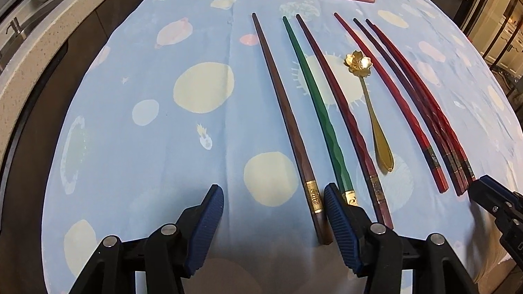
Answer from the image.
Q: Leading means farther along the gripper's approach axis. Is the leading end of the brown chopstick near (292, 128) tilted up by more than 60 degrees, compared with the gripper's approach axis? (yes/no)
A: No
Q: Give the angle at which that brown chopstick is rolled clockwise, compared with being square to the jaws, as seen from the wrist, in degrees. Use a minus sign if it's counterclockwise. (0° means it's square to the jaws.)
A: -18
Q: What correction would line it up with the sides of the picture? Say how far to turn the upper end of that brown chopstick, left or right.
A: Turn it 18 degrees right
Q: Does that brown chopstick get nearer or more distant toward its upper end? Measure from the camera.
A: More distant
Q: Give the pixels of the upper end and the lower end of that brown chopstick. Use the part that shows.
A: (252, 13) and (327, 244)
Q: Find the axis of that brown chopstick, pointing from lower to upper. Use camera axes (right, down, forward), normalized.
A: (-0.20, -0.88, 0.44)
